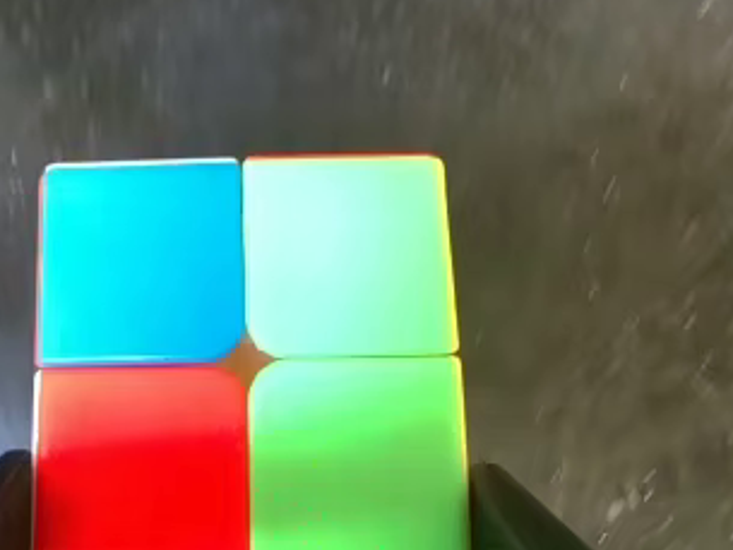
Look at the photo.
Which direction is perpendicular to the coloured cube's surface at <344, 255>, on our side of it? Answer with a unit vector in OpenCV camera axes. [0.15, -0.13, -0.98]
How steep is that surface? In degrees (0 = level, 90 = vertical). 1 degree.
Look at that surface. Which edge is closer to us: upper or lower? The lower edge.
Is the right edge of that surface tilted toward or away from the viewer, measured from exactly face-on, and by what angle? Away from the viewer by 7 degrees.
